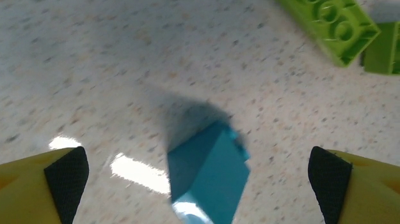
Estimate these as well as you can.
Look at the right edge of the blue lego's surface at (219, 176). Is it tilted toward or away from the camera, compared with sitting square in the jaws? away from the camera
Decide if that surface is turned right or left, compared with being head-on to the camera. right
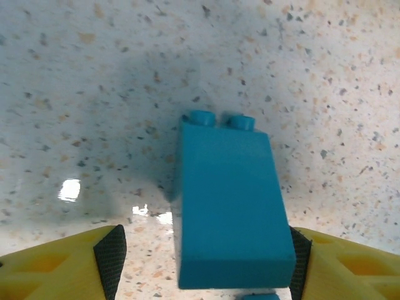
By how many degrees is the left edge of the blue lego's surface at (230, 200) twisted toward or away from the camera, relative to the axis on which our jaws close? 12° toward the camera
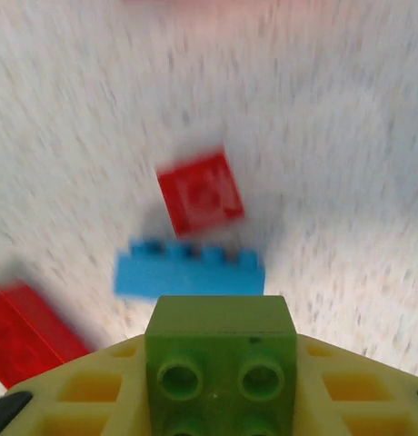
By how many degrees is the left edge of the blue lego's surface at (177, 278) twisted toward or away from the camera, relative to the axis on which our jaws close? 6° away from the camera
